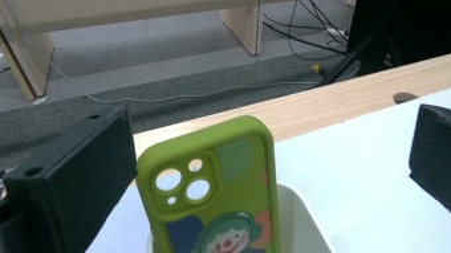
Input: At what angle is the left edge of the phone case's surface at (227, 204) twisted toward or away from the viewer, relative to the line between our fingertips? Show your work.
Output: Normal (right, down, forward): [0.33, 0.44, -0.83]
Line between the fingertips: [1.00, 0.01, -0.08]
Result: 24° toward
